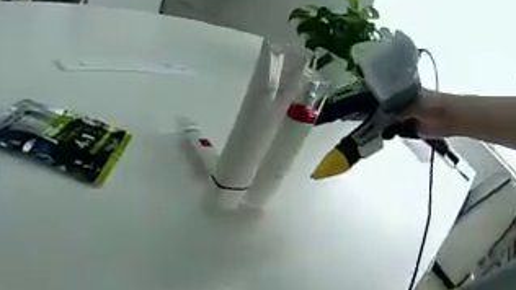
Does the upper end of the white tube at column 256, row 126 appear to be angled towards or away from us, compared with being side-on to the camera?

Towards us

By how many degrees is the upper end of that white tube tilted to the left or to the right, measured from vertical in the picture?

To the right by 24 deg

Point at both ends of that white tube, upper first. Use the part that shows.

column 291, row 43 and column 218, row 207

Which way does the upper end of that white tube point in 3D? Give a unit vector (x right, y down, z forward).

[0.41, -0.83, -0.38]

